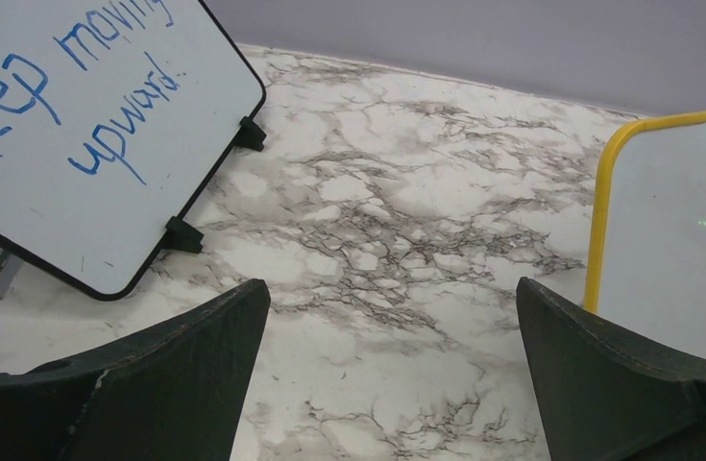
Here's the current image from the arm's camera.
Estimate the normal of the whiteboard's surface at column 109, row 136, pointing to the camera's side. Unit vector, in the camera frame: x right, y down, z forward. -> (0.83, -0.11, -0.55)
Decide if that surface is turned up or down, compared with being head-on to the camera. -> up
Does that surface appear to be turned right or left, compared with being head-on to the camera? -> right
